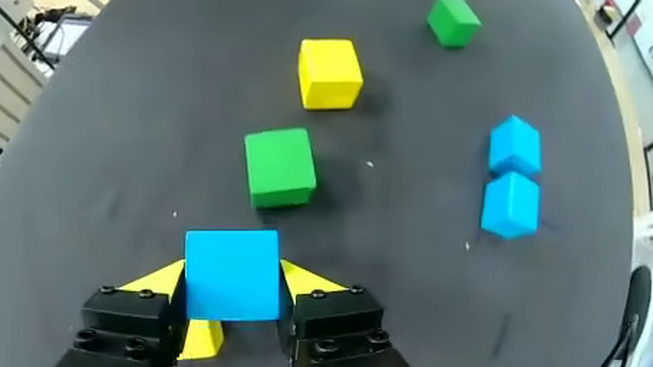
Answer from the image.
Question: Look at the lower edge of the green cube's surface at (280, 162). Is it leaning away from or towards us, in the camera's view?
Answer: Towards us

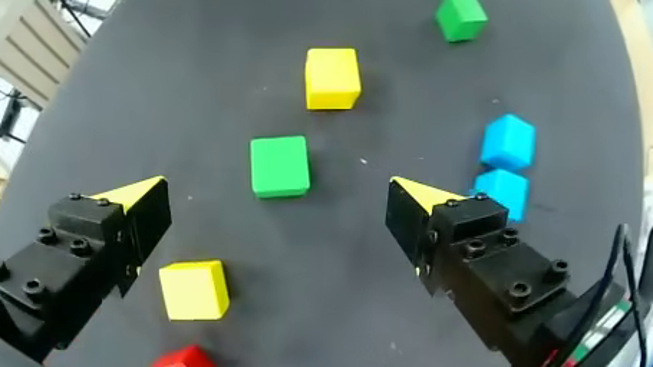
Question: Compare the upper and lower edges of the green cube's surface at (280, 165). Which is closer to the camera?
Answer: The lower edge

